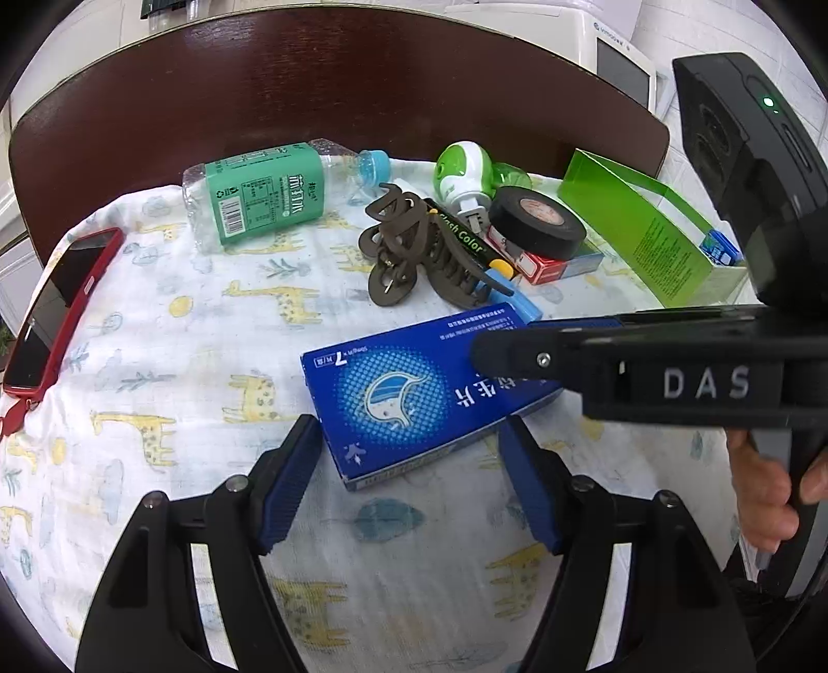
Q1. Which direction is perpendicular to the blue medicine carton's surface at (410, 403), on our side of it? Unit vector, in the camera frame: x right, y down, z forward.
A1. (0.15, -0.61, -0.78)

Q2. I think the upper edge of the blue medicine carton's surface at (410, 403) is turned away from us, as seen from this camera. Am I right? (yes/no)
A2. yes

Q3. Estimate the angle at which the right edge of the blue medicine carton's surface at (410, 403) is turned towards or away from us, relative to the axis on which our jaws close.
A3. away by 8 degrees

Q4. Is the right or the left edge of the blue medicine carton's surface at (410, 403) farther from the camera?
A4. right

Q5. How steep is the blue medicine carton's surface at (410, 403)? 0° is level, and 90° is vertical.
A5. 2 degrees

